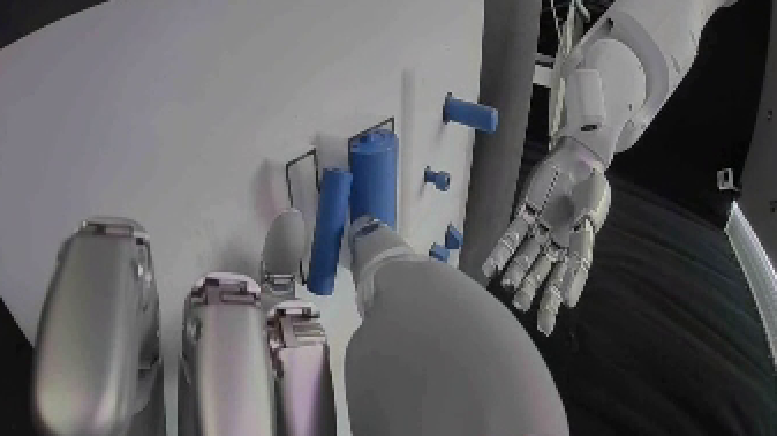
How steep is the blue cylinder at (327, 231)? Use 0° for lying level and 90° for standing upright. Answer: 1°
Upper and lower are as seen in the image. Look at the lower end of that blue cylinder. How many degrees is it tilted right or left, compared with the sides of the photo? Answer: 9° left
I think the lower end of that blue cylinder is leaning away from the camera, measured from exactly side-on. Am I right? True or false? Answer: true
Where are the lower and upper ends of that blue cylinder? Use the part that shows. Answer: (317, 293) and (337, 168)
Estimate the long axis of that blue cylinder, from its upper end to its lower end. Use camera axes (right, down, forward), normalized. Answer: (-0.24, 0.95, 0.19)
